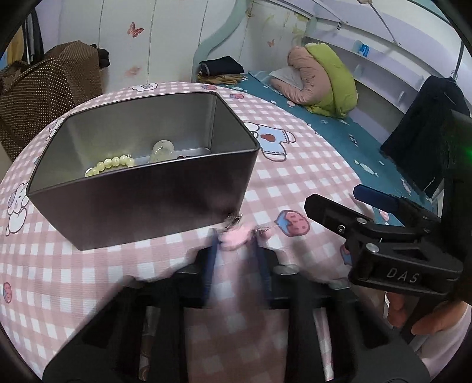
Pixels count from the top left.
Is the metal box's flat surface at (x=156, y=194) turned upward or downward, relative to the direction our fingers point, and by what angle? 36° downward.
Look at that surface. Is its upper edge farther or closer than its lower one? Closer.
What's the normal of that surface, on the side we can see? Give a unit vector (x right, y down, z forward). x=0.38, y=0.74, z=-0.56
